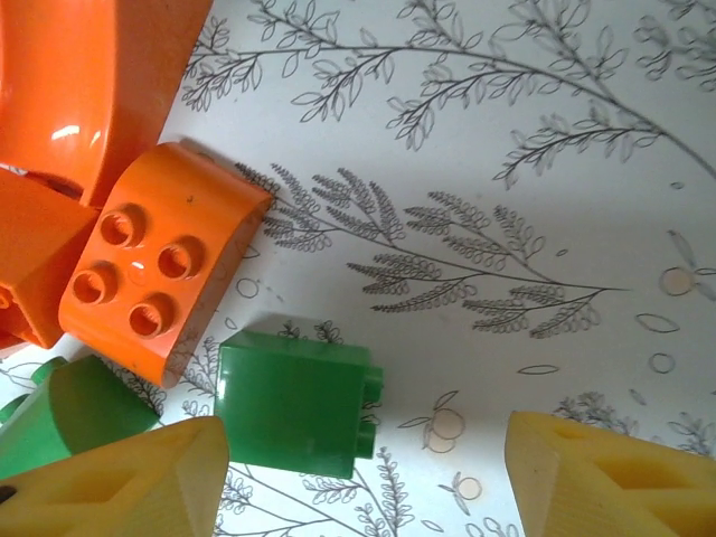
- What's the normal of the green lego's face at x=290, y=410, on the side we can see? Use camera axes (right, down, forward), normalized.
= [-0.07, 0.10, -0.99]
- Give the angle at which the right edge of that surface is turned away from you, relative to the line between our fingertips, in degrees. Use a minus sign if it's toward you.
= -4
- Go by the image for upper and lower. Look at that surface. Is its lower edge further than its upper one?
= Yep.
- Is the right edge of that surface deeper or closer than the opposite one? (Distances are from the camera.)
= Closer.
